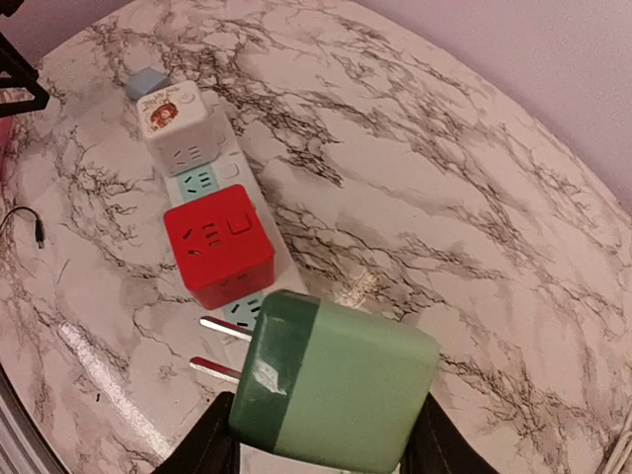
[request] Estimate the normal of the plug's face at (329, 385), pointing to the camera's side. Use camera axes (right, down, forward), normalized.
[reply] (0.01, -0.14, -0.99)
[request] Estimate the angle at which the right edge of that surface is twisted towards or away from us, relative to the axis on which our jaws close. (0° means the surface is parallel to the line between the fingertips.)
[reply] towards by 1°
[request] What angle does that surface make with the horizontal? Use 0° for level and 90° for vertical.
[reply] 16°
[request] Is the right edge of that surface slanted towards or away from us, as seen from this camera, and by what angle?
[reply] away by 3°
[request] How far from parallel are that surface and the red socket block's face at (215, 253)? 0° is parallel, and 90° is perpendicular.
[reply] 17°
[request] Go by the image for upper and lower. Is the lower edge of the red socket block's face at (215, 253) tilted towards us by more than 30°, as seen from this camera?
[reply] no
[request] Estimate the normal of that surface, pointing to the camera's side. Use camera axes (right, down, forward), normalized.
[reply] (0.10, -0.40, -0.91)
